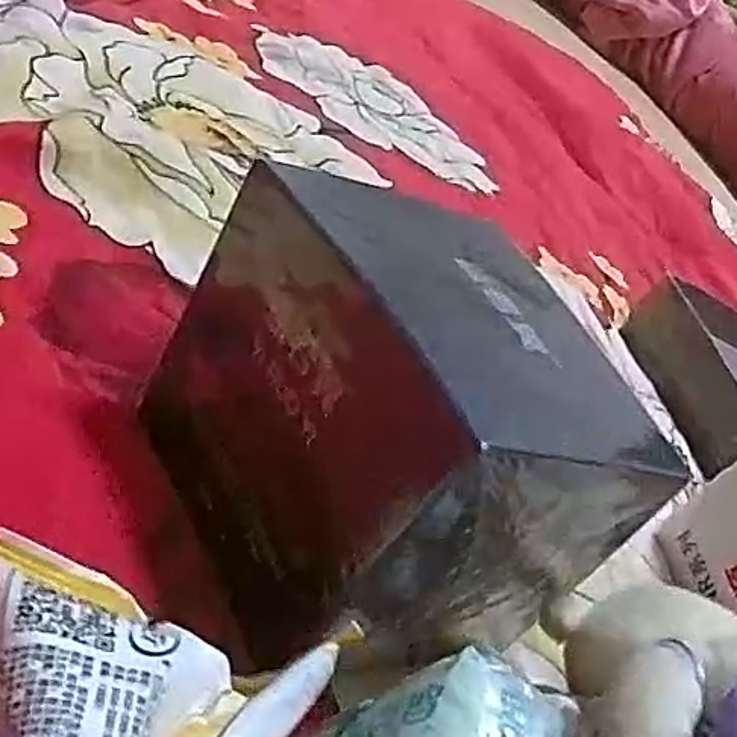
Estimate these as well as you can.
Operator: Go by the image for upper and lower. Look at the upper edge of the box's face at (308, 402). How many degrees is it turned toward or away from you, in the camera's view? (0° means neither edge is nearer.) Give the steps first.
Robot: Normal (right, down, forward): (-0.70, -0.09, -0.71)
Result: 5 deg away
